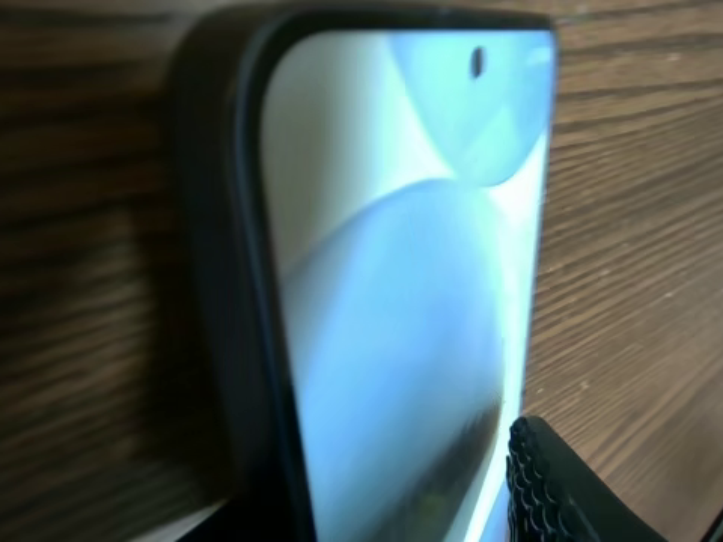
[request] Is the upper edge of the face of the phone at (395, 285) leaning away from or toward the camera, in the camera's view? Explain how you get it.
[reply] Normal (right, down, forward): [0.59, 0.25, -0.76]
Result: Toward the camera.
